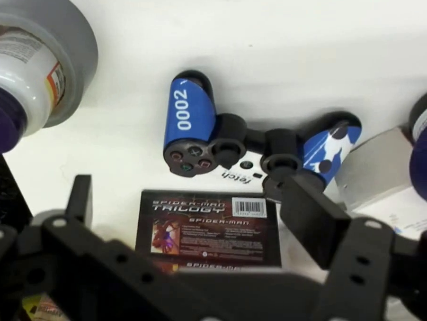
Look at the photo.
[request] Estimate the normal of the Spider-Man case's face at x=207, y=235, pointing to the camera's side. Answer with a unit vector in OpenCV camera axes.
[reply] x=-0.07, y=-0.55, z=-0.83
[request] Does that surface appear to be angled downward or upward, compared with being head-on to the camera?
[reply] up
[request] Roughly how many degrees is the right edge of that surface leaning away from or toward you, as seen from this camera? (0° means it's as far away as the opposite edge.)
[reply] 4° toward
